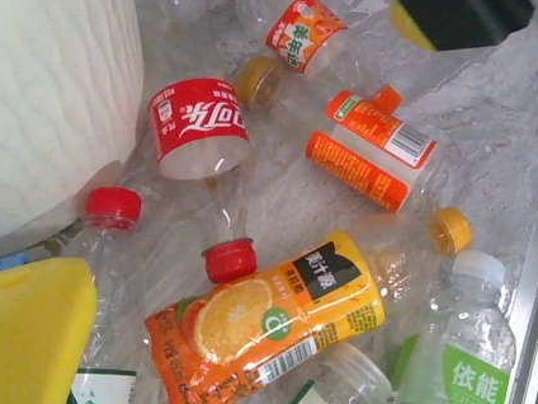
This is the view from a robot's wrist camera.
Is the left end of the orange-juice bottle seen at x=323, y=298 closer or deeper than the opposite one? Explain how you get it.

Ends: left x=161, y=384; right x=466, y=220
Axis, right to left (right, down, forward): x=-0.90, y=0.38, z=-0.21
Result: closer

